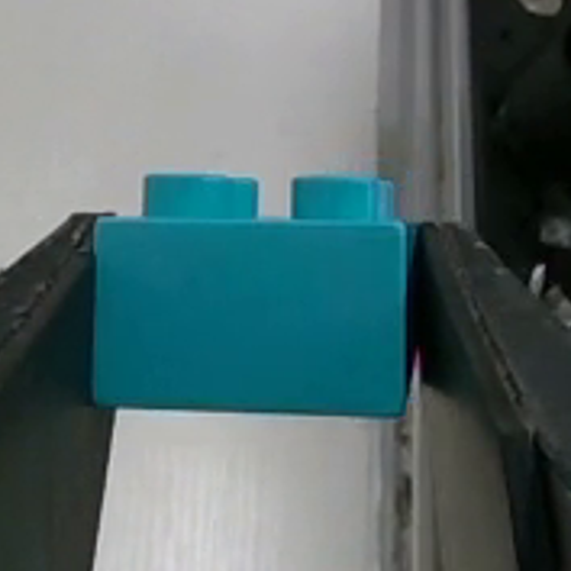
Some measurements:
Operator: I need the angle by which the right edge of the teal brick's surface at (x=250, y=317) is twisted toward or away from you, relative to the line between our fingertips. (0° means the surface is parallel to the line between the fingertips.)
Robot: 4° toward
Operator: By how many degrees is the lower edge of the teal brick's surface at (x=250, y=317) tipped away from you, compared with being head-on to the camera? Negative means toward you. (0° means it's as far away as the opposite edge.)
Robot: 2
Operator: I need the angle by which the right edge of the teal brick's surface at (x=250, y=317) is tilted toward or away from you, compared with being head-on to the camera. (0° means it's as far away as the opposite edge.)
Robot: 7° toward
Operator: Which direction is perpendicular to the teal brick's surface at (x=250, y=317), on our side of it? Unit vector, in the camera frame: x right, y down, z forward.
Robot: x=-0.10, y=0.01, z=-0.99
